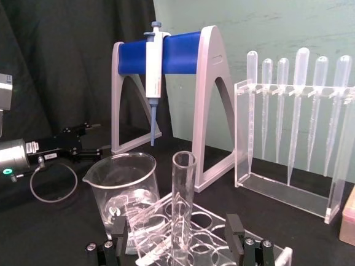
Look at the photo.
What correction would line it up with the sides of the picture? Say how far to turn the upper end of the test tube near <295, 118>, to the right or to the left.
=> Turn it 6° left
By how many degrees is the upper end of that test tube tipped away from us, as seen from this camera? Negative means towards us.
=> -25
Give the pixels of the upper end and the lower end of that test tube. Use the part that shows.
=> <303, 47> and <288, 185>
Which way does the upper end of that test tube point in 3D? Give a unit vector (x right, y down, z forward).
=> (-0.14, -0.89, -0.43)
